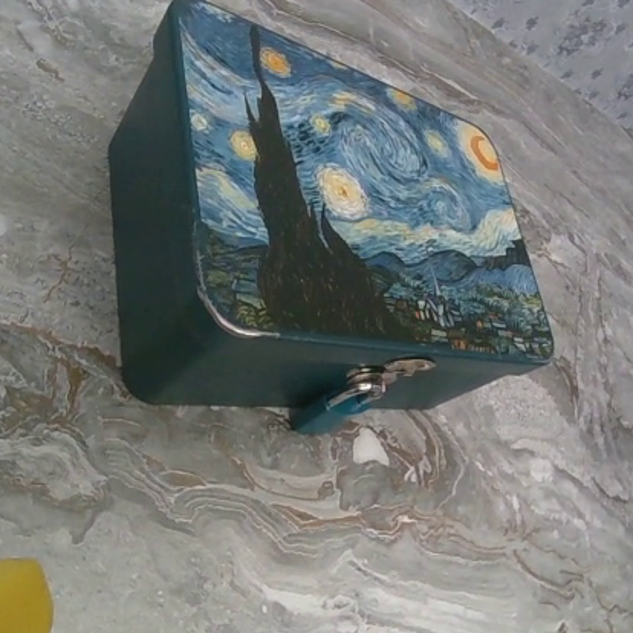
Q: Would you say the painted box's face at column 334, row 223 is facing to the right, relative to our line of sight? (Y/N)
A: Y
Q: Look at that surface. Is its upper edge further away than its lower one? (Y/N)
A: Y
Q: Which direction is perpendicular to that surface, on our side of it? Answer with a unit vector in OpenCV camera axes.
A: x=0.56, y=-0.40, z=-0.72
